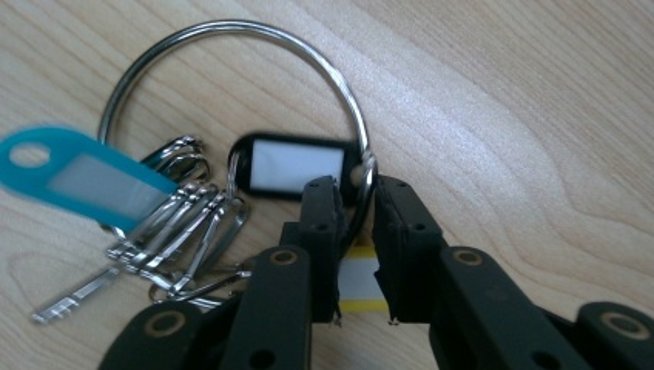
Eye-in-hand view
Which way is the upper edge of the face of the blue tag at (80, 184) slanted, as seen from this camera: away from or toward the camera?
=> Toward the camera.
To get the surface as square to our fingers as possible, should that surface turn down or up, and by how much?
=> Turn it up by 24°.
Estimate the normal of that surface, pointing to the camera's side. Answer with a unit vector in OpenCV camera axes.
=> x=0.42, y=0.61, z=-0.67
